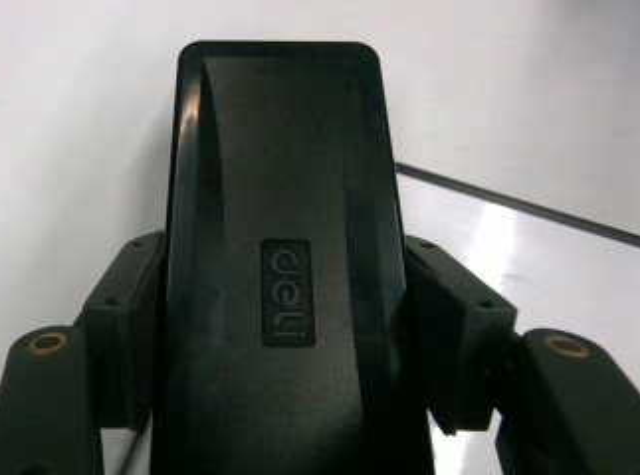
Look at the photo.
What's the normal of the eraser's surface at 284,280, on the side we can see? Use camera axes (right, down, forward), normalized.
(0.21, -0.35, -0.91)
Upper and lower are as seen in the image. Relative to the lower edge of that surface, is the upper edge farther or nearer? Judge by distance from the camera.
Farther
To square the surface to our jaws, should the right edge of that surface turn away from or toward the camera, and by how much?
Turn it 2 degrees toward the camera
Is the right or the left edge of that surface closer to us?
Left
